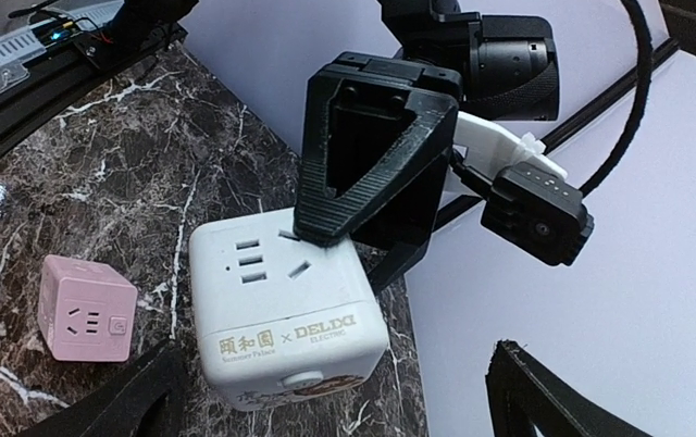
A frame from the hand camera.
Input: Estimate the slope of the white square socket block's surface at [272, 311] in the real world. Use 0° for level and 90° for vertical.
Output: 49°
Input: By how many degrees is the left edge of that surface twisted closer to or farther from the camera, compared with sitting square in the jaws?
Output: closer by 2°
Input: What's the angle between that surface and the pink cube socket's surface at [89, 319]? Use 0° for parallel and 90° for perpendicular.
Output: 65°
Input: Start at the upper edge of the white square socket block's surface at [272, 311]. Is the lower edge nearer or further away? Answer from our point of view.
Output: nearer
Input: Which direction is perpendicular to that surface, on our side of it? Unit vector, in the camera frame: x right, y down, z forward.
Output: (0.05, -0.59, -0.80)
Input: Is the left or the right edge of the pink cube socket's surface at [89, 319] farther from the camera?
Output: right
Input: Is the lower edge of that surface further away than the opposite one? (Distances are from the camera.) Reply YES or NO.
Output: YES
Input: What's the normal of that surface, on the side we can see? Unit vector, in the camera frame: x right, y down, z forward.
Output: (0.82, 0.12, -0.56)
